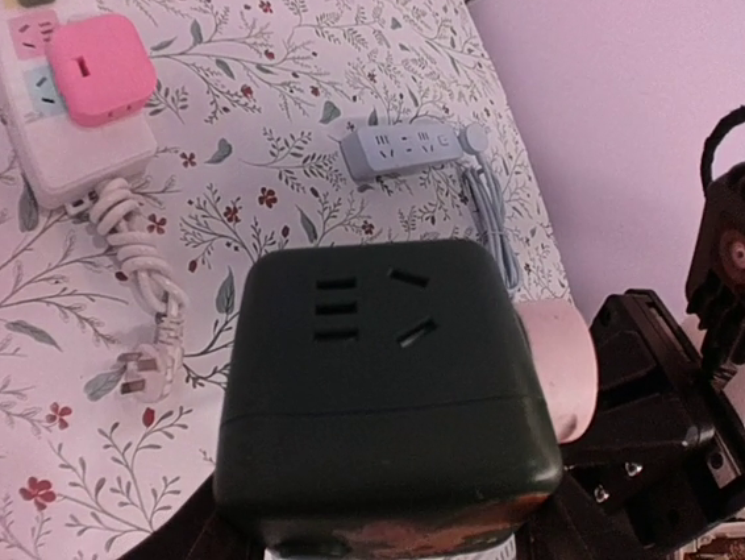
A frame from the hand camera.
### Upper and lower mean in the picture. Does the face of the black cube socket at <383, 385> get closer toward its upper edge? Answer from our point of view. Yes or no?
no

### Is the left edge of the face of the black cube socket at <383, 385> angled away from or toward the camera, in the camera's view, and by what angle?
away by 2 deg

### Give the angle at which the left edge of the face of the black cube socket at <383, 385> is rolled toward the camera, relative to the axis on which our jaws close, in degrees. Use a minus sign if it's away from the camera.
-1

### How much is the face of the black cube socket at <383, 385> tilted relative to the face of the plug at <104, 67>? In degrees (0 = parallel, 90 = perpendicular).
52 deg

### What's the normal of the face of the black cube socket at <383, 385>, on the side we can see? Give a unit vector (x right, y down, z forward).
[-0.04, -0.68, -0.73]

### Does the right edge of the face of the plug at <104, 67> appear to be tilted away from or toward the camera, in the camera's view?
away

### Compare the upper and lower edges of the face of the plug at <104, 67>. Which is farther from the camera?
upper

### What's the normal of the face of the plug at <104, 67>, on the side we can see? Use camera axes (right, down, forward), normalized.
[0.63, -0.12, -0.77]

